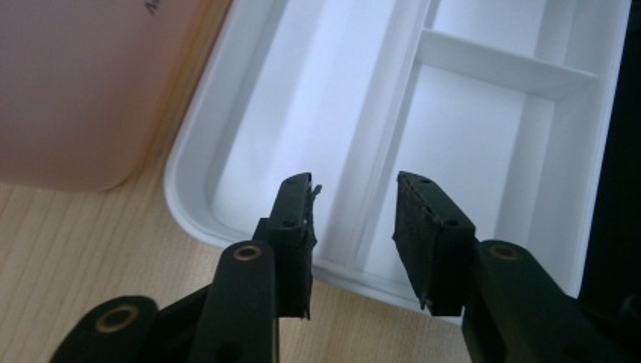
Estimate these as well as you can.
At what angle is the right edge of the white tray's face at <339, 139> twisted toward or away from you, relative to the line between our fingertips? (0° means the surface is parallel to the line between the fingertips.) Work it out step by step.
Normal (right, down, forward): x=0.01, y=-0.16, z=-0.99
Line between the fingertips: x=1.00, y=0.00, z=0.00
Result: 1° away

